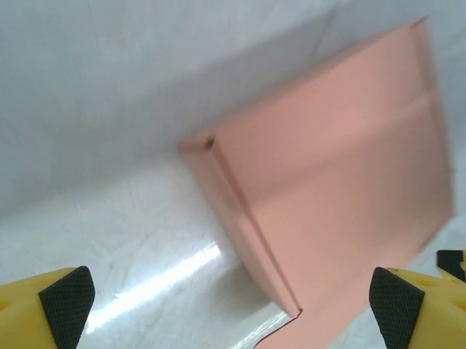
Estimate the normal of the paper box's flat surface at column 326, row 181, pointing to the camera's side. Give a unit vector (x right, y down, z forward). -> (0.42, 0.12, -0.90)
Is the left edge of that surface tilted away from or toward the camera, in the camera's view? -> toward
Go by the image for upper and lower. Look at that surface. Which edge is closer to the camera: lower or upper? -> upper
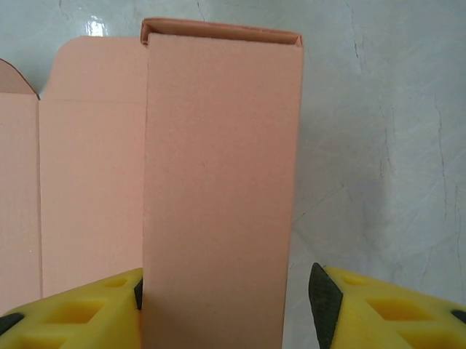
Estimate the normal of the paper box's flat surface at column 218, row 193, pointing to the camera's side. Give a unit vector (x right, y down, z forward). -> (0.07, 0.08, -0.99)
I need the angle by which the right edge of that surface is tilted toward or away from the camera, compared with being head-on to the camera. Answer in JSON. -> {"direction": "away", "degrees": 1}
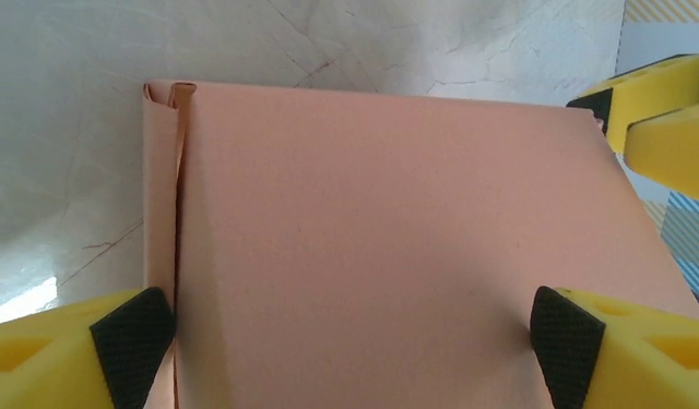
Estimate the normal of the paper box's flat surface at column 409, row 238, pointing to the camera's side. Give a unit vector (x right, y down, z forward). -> (0.43, -0.40, -0.81)
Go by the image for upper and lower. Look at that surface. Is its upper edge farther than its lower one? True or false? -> true
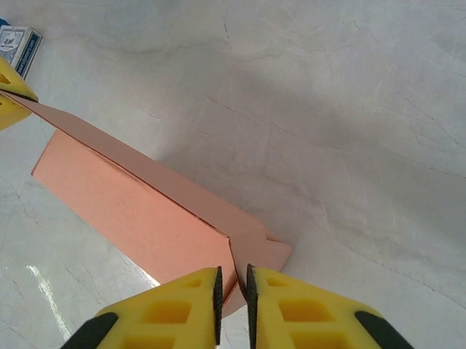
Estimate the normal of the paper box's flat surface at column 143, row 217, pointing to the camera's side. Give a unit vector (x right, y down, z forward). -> (-0.44, -0.05, -0.89)
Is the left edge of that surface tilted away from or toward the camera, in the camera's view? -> away
